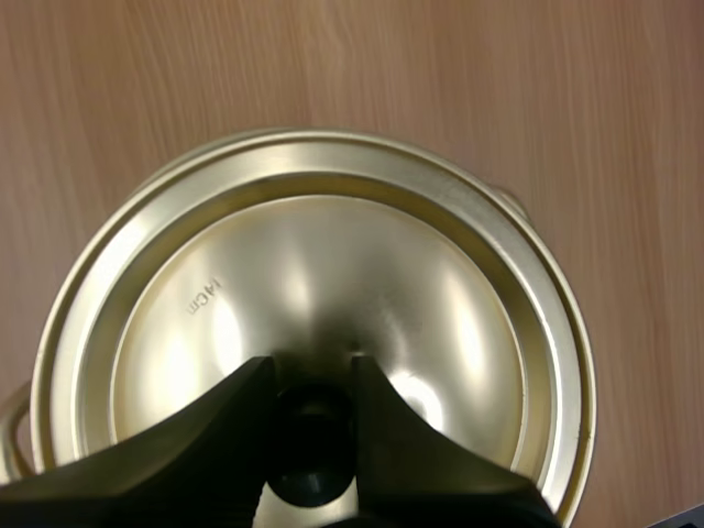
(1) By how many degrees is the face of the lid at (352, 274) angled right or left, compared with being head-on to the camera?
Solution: Right by 4°.
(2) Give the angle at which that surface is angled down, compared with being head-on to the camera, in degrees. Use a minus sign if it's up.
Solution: 3
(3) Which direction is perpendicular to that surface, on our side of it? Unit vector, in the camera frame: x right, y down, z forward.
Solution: (0.07, 0.03, -1.00)
